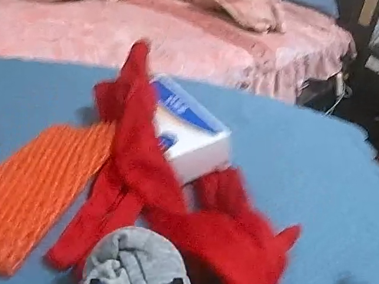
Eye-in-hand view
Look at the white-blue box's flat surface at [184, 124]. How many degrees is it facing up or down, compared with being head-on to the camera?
Up by 51 degrees.
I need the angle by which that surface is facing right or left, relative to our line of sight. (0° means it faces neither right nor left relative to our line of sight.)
Right by 2 degrees.
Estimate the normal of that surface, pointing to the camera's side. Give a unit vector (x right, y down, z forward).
[0.03, -0.74, -0.67]
